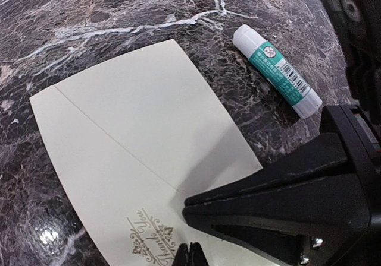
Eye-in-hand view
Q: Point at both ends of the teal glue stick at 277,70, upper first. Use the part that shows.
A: 237,30 and 312,114
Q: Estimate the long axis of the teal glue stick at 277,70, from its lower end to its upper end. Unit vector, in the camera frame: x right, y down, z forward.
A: x=-0.67, y=-0.74, z=0.05
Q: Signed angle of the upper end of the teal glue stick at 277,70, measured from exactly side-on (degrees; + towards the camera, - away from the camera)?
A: 0
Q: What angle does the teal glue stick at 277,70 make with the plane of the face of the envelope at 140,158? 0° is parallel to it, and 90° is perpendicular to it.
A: 2°.
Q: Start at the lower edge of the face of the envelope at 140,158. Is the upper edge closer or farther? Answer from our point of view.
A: Farther.
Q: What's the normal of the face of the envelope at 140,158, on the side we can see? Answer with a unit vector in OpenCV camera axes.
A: x=0.26, y=-0.33, z=-0.91
